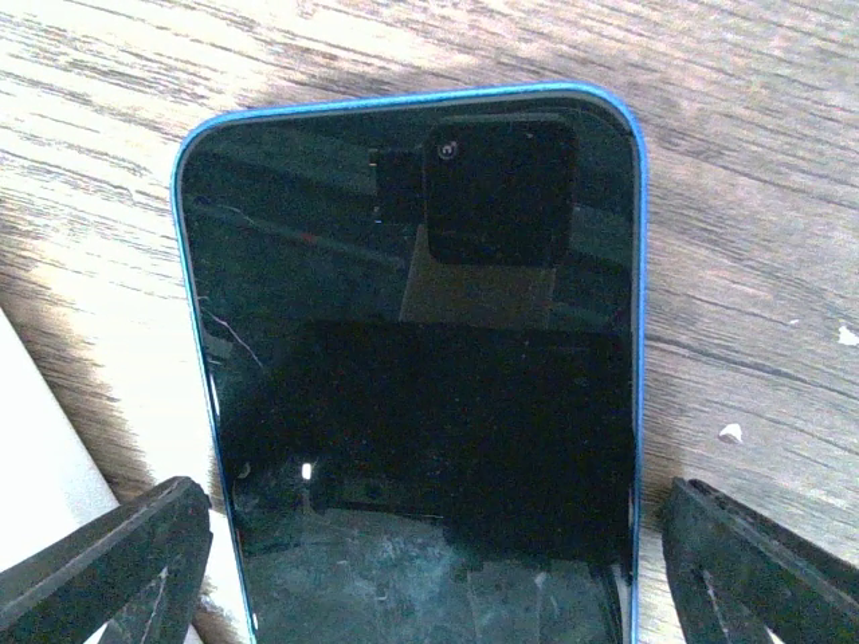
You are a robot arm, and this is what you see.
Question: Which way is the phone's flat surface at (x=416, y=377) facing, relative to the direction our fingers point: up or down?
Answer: up

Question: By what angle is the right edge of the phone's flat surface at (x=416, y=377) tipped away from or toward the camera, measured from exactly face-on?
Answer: 6° toward

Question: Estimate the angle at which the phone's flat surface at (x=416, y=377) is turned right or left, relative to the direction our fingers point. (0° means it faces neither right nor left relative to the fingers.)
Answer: 4° left

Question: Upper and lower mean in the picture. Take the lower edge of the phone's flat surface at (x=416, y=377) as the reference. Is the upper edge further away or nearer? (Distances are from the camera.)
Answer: nearer

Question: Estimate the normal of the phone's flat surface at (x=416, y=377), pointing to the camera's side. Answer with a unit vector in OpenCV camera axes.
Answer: (-0.07, 0.21, -0.97)

